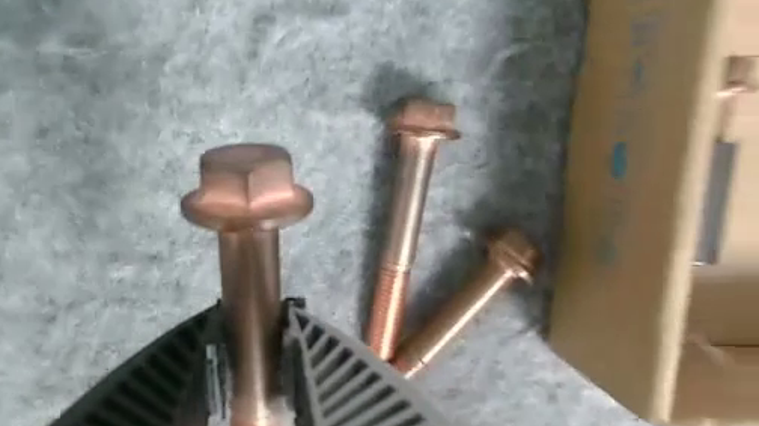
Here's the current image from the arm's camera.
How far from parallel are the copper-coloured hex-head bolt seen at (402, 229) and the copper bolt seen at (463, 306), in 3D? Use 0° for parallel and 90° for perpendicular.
32°

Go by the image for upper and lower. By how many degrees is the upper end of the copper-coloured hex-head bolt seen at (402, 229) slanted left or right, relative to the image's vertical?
Right by 11°

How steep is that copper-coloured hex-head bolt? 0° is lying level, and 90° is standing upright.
4°

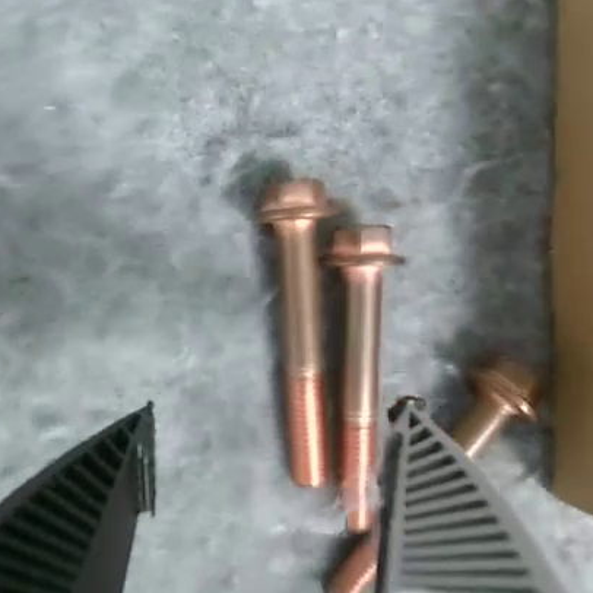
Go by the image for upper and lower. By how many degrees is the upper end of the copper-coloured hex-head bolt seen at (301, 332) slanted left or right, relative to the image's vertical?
Left by 4°

